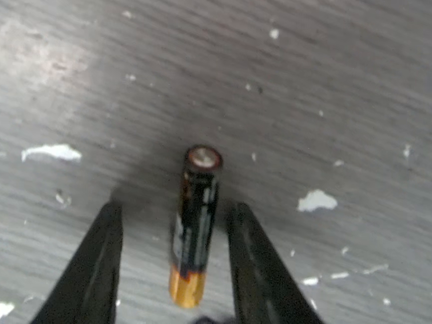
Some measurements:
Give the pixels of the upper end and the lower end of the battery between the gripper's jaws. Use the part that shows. (205, 145) and (182, 307)
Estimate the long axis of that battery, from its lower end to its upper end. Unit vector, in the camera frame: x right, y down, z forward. (0.15, -0.81, -0.56)
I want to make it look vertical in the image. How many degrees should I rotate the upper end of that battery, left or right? turn it 8° left
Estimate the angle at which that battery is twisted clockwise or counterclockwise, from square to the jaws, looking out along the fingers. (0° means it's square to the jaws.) 6° clockwise
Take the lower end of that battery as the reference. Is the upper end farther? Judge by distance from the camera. no
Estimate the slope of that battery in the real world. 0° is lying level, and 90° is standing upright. 2°
